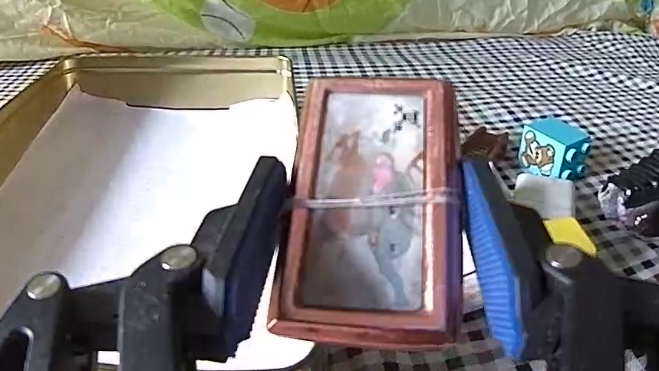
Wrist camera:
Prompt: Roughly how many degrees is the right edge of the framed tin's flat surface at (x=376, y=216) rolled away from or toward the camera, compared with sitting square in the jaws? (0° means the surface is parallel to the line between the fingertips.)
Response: 1 degree toward the camera

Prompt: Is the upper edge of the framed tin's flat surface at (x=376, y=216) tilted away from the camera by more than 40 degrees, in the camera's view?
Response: No

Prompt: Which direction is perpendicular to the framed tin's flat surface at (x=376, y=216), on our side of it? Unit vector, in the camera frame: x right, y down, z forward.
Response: x=-0.07, y=-0.41, z=-0.91

